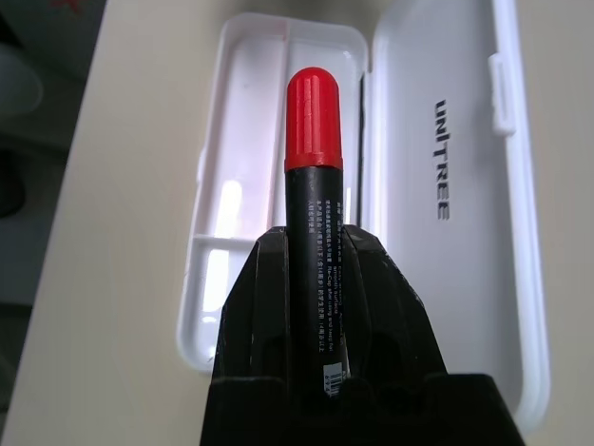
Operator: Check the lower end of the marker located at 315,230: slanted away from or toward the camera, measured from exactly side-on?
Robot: Toward the camera.
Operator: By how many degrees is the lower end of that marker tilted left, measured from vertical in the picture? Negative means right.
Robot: -1
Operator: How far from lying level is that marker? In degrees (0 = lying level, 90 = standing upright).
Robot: 4°.
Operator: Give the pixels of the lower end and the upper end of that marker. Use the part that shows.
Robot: 317,396 and 313,67
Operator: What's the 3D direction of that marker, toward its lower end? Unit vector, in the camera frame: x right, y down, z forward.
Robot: [0.00, 0.99, -0.16]
